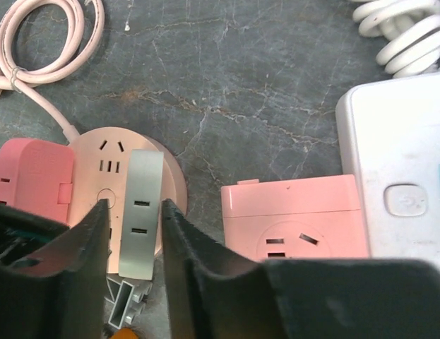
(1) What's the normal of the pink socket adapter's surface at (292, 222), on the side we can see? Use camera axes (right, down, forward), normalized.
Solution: [-0.14, -0.05, -0.99]
